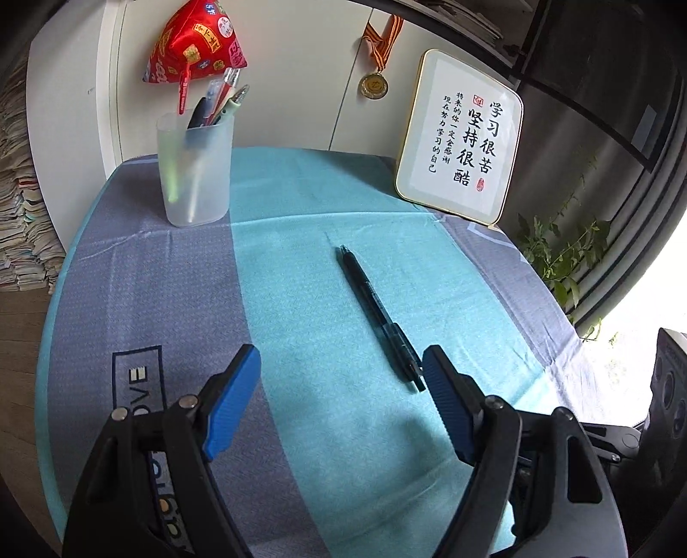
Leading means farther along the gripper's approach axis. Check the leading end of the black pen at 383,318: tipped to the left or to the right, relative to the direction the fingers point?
to the left
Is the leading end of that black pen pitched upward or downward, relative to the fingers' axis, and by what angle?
38° upward
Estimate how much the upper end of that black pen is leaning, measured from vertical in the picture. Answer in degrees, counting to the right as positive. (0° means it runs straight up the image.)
-31
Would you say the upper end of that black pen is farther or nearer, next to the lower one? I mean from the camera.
farther
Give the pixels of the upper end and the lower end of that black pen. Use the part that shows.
339,247 and 425,389
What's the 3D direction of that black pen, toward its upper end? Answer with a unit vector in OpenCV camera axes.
x=-0.41, y=-0.73, z=0.55
